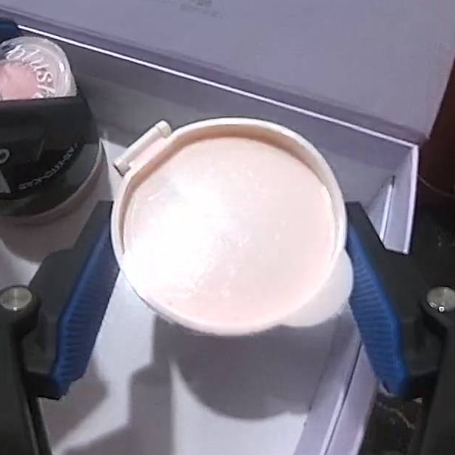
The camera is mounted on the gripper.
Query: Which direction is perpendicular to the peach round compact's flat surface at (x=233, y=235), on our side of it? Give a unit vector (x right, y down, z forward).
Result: (0.00, -0.34, -0.94)
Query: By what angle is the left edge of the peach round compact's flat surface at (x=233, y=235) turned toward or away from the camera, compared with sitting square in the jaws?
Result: 0 degrees
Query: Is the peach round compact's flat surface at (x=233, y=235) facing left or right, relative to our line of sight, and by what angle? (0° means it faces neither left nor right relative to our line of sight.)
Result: Right by 1 degree
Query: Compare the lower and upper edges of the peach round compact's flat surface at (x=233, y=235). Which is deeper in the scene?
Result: The upper edge
